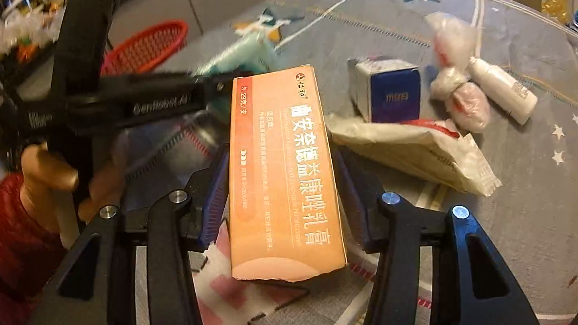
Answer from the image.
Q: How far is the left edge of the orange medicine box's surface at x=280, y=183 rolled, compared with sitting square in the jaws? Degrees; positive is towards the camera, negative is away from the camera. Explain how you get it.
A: Normal (right, down, forward): [-0.12, -0.37, -0.92]
Line between the fingertips: [1.00, 0.00, 0.03]
Result: -9
